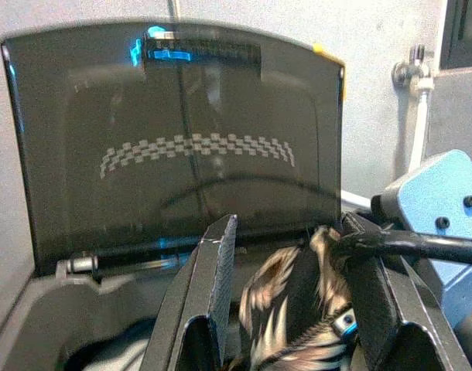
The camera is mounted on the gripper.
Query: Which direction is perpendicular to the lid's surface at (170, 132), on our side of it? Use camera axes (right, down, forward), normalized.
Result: (0.31, 0.26, -0.91)
